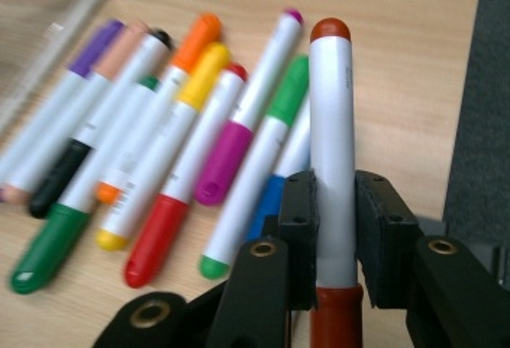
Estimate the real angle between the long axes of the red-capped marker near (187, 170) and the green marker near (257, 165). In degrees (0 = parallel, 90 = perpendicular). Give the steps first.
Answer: Ends: lower (132, 286); upper (238, 64)
Axis, upper to lower (right, down, forward): x=-0.36, y=0.90, z=-0.23
Other ends: upper (306, 55); lower (208, 278)
Other axis, lower to upper: x=0.39, y=-0.90, z=0.20
Result: 2 degrees.
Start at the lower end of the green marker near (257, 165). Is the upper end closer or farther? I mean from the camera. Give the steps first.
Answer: Ends: upper (306, 55); lower (208, 278)
Axis, lower to upper (right, down, forward): x=0.39, y=-0.90, z=0.20
Result: Farther.
